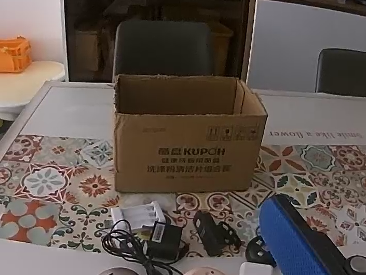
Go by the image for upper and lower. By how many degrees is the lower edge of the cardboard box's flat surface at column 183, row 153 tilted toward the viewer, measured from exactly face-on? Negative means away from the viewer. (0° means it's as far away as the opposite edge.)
-37
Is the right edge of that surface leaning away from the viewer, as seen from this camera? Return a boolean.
True
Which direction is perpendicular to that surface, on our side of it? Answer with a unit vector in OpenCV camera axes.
[0.15, 0.55, -0.82]
